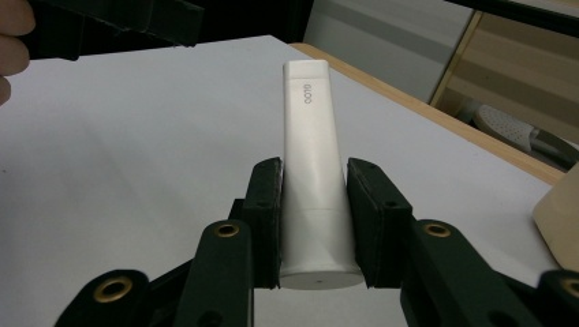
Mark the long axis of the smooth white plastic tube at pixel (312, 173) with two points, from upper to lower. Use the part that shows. (303, 60) and (321, 288)
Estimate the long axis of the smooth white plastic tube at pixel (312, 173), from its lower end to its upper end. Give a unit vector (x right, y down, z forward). (-0.02, -0.83, 0.55)
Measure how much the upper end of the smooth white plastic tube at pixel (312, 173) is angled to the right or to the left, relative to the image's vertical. Left by 5°.
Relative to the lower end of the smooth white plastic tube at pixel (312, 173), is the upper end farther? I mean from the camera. Yes.
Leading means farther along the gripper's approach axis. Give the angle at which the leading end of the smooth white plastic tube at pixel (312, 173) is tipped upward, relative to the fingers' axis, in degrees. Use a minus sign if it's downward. 39
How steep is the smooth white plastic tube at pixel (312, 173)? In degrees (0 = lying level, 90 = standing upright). 17°.
